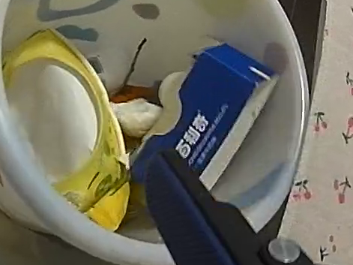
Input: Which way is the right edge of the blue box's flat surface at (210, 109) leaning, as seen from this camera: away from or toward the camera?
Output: Toward
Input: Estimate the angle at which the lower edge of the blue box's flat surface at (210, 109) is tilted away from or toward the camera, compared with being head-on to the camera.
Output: 5° toward
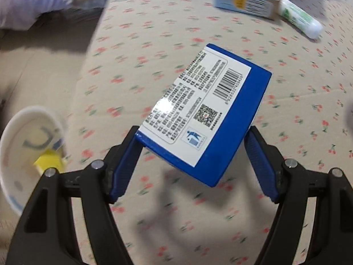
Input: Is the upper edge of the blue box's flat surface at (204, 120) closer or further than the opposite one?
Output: Further
